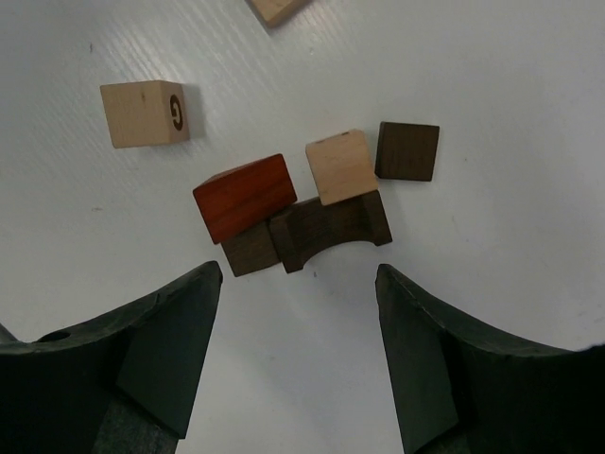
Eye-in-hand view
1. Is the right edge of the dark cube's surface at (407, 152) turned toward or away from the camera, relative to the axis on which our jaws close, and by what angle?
0°.
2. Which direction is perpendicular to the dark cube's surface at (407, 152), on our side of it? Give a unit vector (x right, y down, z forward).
x=-0.02, y=0.27, z=-0.96
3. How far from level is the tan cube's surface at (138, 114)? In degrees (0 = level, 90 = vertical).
1°.
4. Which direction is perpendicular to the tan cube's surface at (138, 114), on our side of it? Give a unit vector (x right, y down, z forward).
x=-0.02, y=0.29, z=-0.96
